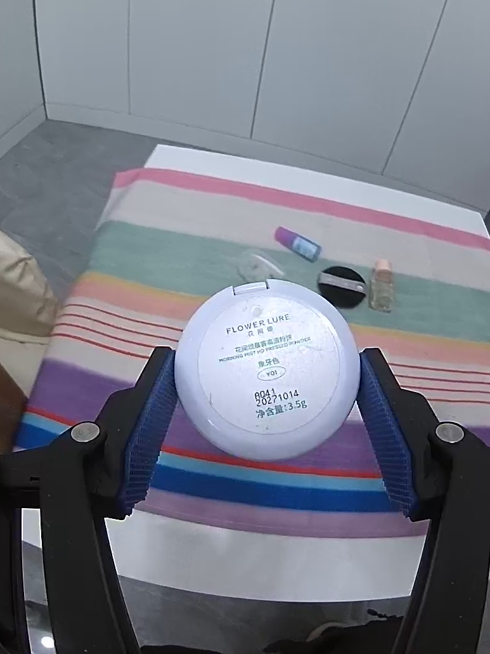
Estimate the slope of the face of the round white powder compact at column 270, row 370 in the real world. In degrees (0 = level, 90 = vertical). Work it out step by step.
Normal (right, down, forward): x=-0.01, y=-0.28, z=-0.96
Up: x=0.12, y=-0.51, z=-0.85
Result: 16°
